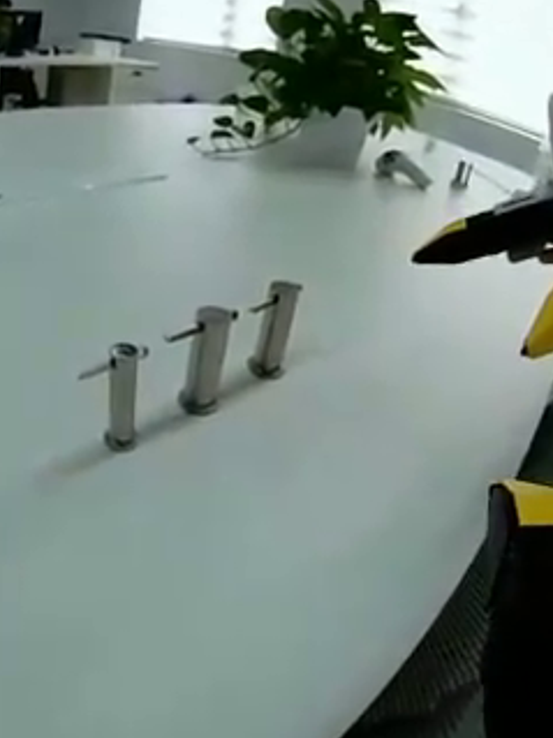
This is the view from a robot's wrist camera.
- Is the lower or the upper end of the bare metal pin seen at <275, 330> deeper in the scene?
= Lower.
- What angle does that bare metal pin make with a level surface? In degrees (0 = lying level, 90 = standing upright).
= 84 deg.
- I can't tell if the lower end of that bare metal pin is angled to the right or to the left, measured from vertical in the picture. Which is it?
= Left.
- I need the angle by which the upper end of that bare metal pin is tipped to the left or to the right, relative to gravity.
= Left by 2 deg.
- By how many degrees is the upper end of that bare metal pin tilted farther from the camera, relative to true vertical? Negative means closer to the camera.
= 6
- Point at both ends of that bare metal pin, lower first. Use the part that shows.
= <263, 379> and <285, 281>
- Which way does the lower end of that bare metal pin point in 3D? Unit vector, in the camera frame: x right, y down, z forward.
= [-0.20, 0.84, 0.50]
